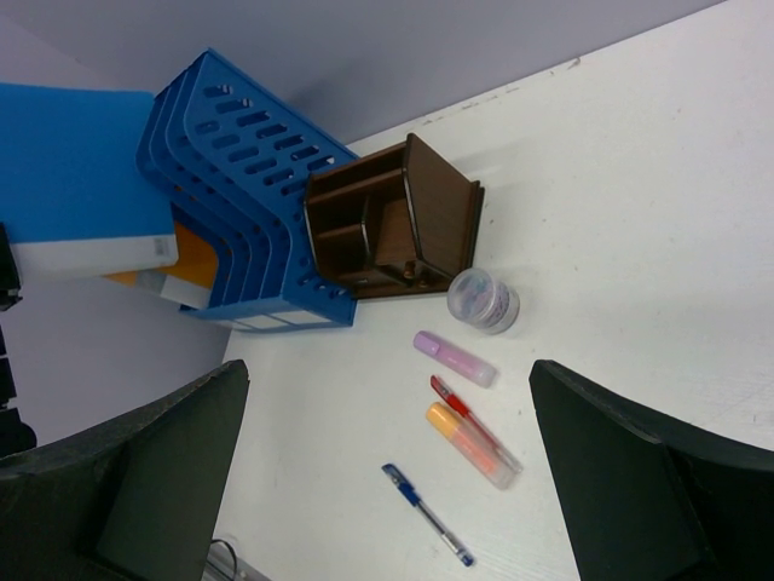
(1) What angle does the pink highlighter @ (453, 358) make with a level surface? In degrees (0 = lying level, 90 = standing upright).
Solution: 4°
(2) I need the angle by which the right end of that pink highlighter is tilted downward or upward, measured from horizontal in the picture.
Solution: Down by 30°
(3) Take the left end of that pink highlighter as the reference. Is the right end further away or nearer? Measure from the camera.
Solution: Nearer
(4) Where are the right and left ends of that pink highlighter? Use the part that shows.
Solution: (493, 380) and (415, 336)
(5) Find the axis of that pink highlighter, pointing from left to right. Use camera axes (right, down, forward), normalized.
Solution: x=0.64, y=0.32, z=-0.70
